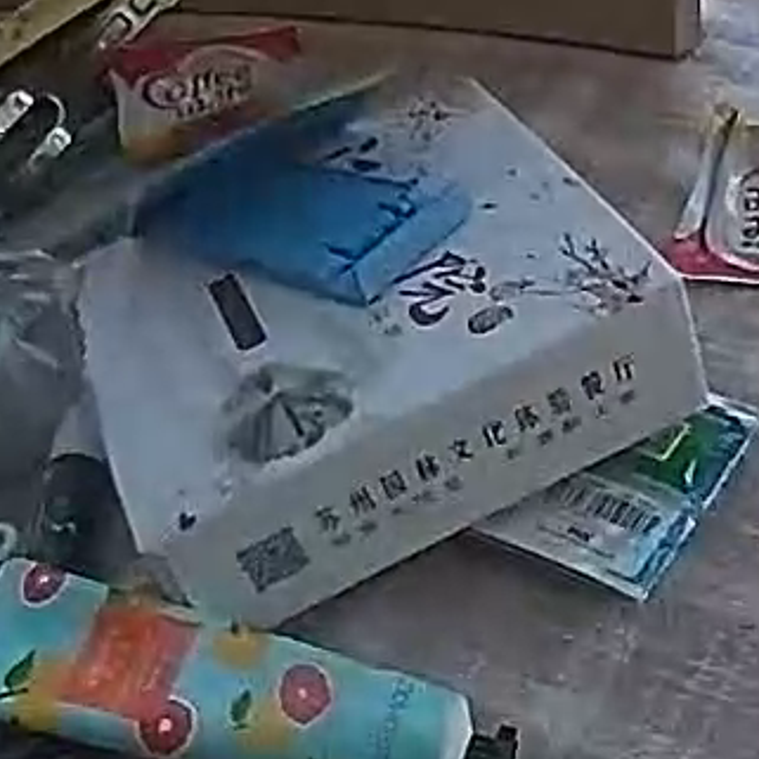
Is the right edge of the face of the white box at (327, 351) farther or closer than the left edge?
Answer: Closer
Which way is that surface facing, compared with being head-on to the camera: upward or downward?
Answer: Up
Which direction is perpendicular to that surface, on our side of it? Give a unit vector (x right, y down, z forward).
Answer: [-0.32, -0.73, -0.61]
